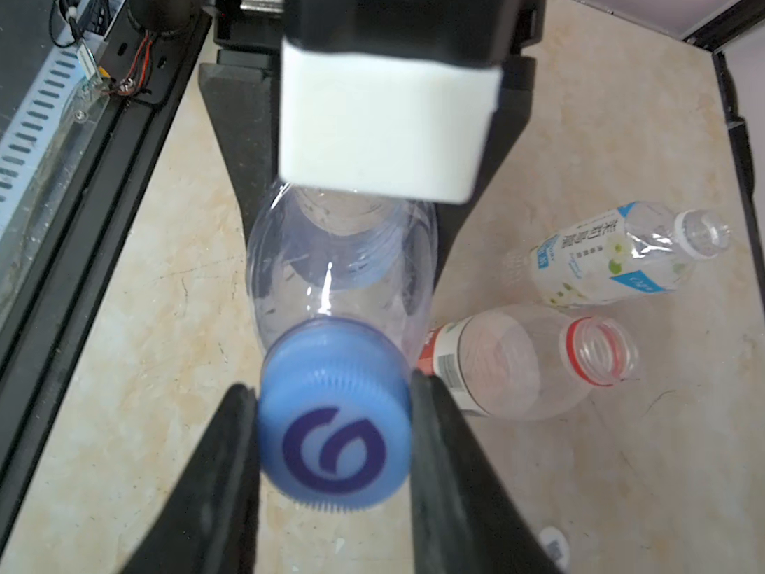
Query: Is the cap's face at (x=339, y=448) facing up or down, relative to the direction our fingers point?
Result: up
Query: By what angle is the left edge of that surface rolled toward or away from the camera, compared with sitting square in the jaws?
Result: 1° toward the camera
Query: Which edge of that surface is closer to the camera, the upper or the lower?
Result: the upper edge
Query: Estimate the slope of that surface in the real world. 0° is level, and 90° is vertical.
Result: 38°
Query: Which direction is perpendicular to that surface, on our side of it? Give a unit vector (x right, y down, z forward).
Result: [0.12, 0.45, -0.88]
